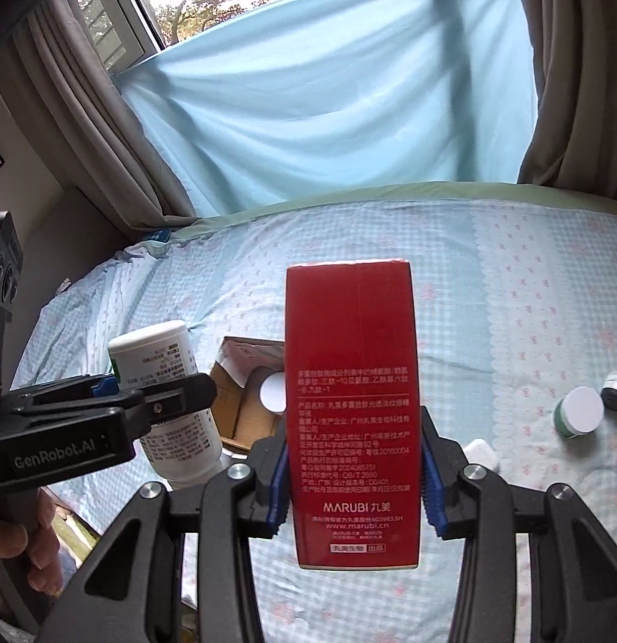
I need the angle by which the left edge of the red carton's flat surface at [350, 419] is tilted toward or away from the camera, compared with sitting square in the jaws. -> Away by 3 degrees.
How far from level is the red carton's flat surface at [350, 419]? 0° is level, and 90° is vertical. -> 22 degrees.
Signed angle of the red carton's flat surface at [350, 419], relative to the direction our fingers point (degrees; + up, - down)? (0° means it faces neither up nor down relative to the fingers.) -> 24
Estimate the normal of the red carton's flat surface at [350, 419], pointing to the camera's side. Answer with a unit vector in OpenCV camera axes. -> x=-0.20, y=-0.21, z=-0.96
